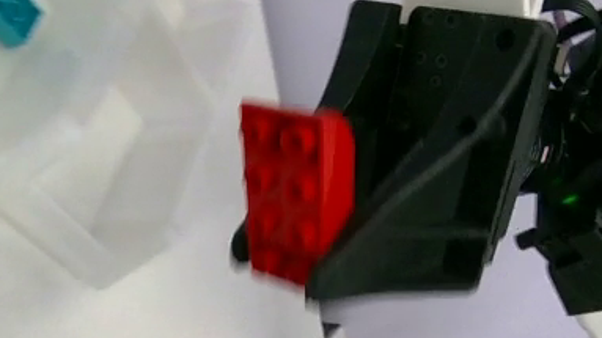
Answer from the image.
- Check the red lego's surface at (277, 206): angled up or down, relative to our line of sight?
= Down.
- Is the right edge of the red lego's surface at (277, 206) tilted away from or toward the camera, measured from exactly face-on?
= Toward.
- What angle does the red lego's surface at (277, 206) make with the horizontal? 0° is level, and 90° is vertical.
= 84 degrees.
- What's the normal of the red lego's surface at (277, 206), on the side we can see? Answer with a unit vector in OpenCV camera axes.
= x=-0.46, y=0.27, z=-0.84
